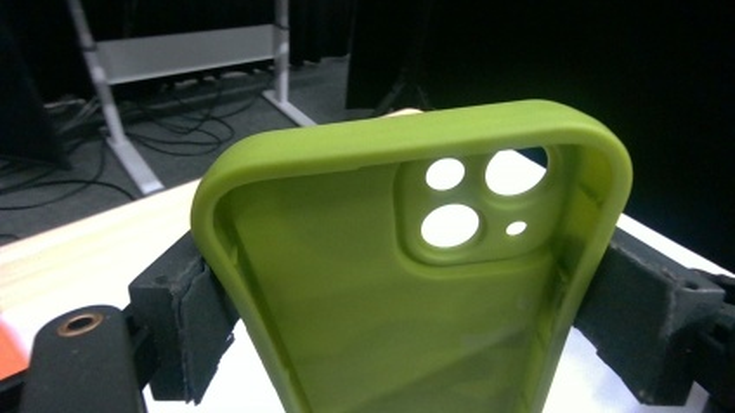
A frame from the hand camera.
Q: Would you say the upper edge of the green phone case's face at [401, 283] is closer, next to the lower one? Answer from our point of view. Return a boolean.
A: True
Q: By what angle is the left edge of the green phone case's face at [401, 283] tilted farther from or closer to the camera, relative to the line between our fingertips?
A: 3° closer to the camera
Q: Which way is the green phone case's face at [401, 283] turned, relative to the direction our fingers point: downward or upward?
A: Downward
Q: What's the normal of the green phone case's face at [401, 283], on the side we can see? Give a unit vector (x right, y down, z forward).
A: [0.05, 0.51, -0.86]
